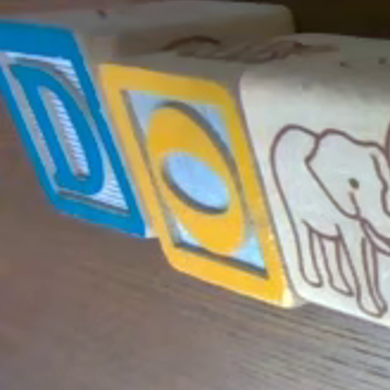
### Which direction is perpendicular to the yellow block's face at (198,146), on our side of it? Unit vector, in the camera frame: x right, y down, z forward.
[-0.86, 0.32, -0.40]

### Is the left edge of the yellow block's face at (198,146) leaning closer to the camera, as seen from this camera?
No.

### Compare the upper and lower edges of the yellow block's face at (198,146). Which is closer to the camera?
The upper edge.

